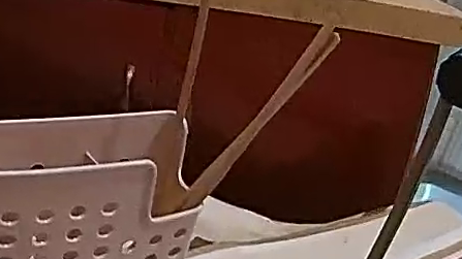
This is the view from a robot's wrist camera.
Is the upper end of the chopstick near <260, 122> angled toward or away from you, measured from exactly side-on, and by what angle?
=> toward by 4 degrees
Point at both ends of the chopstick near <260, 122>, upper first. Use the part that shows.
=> <335, 27> and <178, 212>
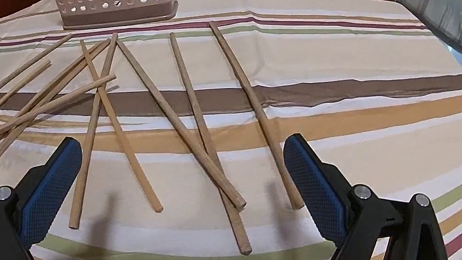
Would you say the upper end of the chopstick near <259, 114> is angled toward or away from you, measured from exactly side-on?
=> away
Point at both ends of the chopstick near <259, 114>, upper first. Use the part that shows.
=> <212, 21> and <299, 208>
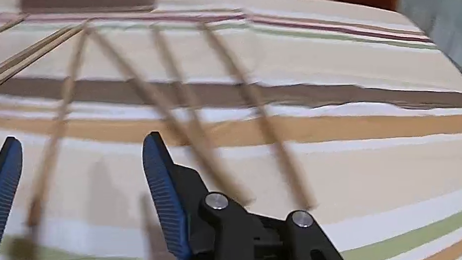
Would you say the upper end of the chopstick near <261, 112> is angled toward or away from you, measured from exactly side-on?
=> away
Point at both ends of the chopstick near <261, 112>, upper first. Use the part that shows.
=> <202, 19> and <309, 209>
